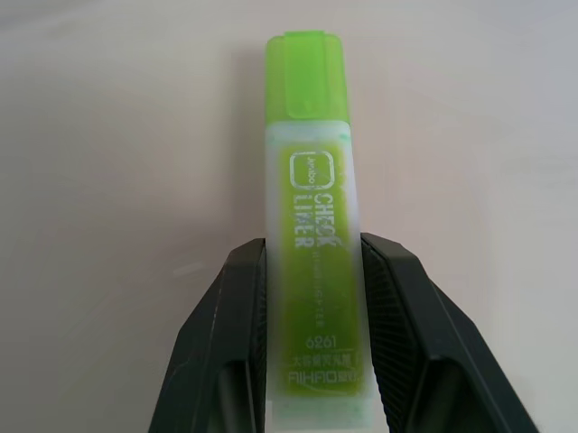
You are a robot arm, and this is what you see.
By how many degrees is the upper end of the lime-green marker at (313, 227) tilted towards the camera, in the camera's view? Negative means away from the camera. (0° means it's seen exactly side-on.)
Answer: -19
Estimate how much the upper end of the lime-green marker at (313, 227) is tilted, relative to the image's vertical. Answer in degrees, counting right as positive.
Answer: -2
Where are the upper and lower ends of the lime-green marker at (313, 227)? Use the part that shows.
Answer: (307, 31) and (319, 429)
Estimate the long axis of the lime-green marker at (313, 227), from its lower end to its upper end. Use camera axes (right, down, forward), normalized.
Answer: (-0.01, -0.96, 0.28)
